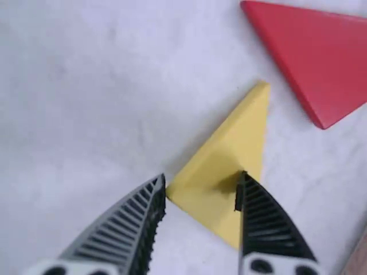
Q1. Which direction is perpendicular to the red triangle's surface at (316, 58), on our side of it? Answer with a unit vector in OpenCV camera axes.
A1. (0.01, 0.27, -0.96)

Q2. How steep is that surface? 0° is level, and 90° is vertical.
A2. 2 deg

